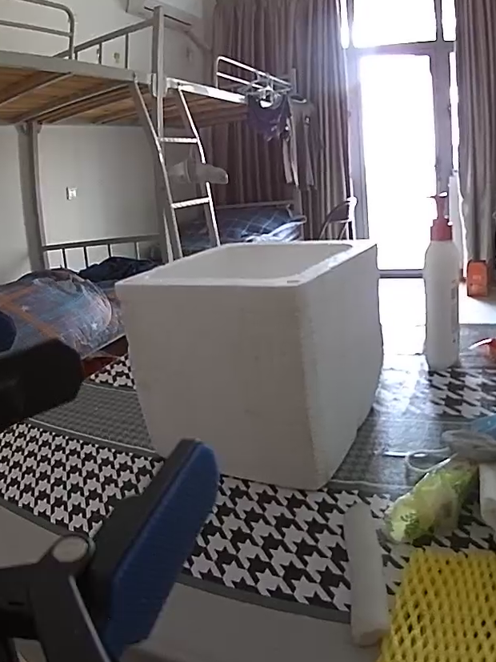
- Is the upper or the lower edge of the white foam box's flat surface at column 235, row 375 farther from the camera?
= The lower edge.
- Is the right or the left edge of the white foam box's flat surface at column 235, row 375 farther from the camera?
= The left edge.
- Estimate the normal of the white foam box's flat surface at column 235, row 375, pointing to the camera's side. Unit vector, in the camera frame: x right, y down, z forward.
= (-0.50, 0.33, -0.80)
